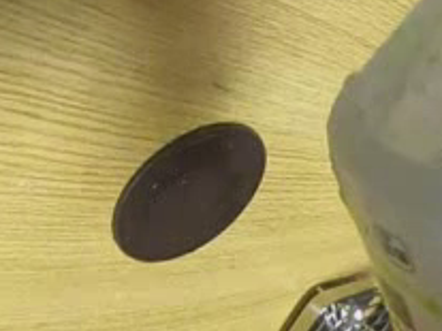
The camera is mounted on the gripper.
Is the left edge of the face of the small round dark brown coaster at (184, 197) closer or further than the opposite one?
closer

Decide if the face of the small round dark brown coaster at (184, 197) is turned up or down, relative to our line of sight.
down

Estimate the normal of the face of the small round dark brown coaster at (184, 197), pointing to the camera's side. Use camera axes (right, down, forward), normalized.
[0.64, 0.61, -0.46]

